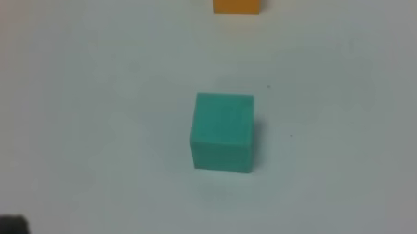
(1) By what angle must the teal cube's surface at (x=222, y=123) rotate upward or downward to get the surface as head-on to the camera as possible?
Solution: Turn it down by 31 deg.
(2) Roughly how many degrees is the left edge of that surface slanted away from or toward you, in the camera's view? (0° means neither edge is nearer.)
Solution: Away by 3 deg.
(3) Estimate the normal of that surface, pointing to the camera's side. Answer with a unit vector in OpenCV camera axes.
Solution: x=-0.07, y=-0.53, z=-0.85
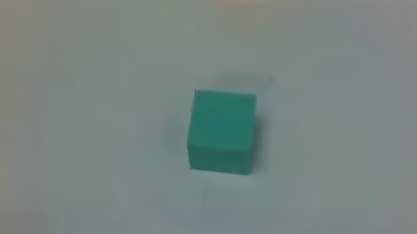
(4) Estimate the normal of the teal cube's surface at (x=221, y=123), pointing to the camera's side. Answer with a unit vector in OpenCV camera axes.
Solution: x=-0.04, y=-0.44, z=-0.90
